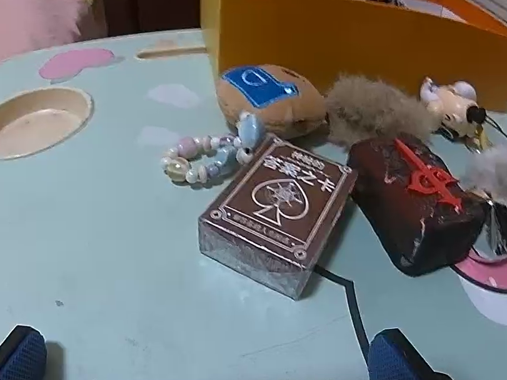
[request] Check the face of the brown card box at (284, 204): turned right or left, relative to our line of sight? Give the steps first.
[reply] Normal (right, down, forward): (0.08, -0.71, -0.70)
Result: Right.
